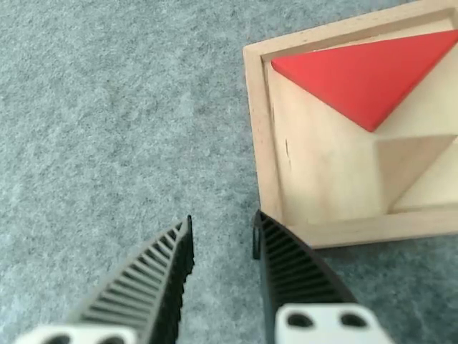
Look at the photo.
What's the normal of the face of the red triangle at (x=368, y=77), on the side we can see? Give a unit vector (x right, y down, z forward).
x=-0.29, y=-0.33, z=-0.90

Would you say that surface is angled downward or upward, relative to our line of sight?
up

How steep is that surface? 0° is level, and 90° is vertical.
1 deg

